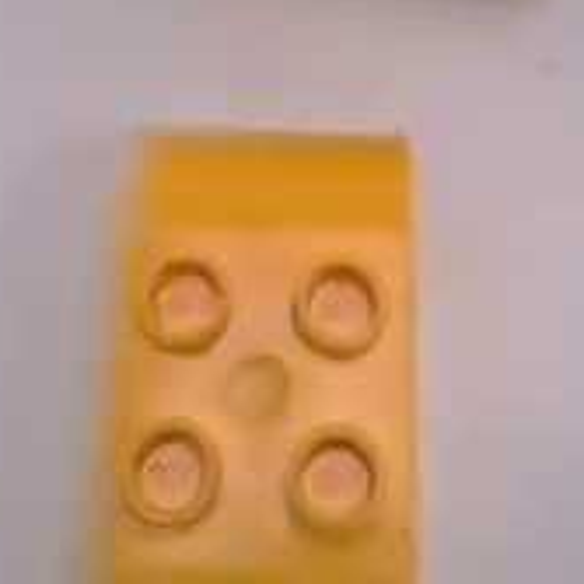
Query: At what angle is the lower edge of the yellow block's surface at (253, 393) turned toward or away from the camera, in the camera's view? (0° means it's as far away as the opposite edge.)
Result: toward the camera by 5 degrees
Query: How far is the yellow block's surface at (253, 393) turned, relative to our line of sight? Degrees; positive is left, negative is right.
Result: 4
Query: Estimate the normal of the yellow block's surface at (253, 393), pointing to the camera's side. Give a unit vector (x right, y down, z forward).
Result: x=-0.05, y=-0.15, z=-0.99
